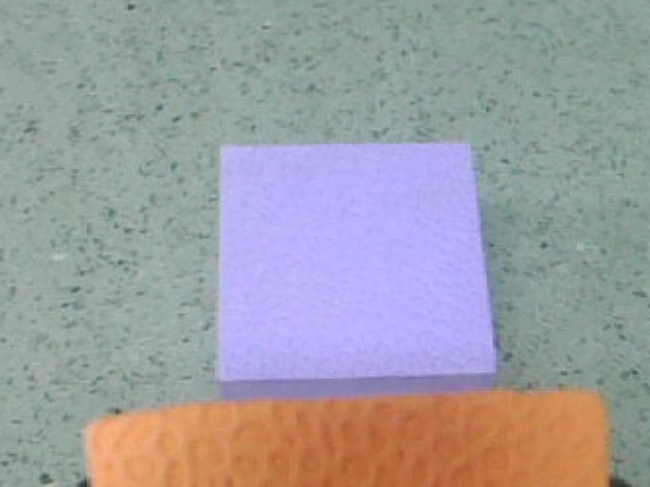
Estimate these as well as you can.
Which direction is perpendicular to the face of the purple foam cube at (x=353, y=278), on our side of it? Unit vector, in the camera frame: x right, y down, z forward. [0.00, -0.52, -0.86]
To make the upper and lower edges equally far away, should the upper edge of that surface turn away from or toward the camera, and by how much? Turn it 29° toward the camera.
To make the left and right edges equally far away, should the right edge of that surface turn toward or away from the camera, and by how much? Turn it 2° toward the camera.
